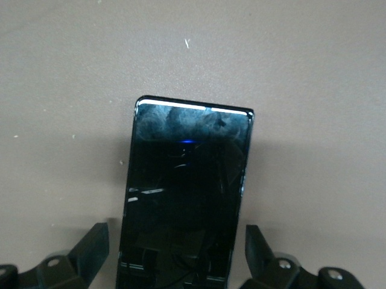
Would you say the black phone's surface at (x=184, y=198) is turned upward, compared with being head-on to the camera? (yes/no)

no

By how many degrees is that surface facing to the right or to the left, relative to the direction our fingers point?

0°

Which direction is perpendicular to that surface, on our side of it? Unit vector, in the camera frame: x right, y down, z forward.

x=0.00, y=0.10, z=-0.99

